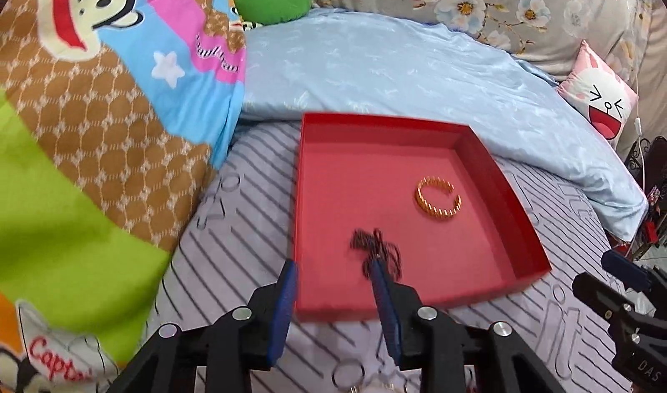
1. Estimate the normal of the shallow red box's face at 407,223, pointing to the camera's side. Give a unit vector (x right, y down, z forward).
[0.07, -0.65, -0.76]
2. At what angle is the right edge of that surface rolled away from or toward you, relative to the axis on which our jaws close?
3 degrees away
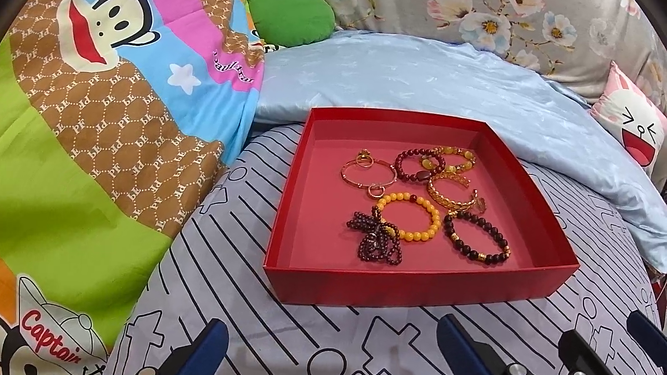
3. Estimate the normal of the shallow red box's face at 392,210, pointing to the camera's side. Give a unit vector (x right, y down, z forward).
[-0.04, -0.77, -0.64]
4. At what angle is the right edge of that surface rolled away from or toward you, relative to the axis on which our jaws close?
3 degrees toward
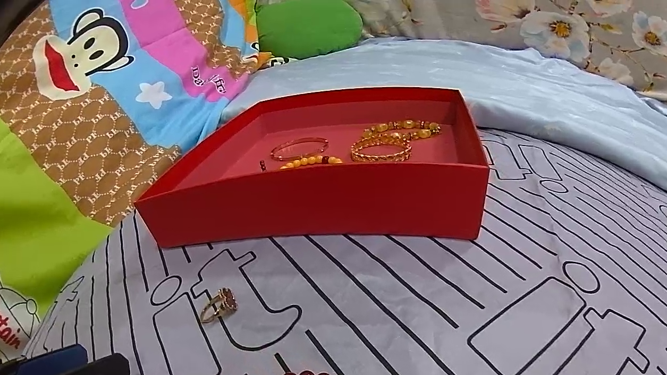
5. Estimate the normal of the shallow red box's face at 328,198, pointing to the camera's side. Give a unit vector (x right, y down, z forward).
[-0.21, 0.52, -0.83]
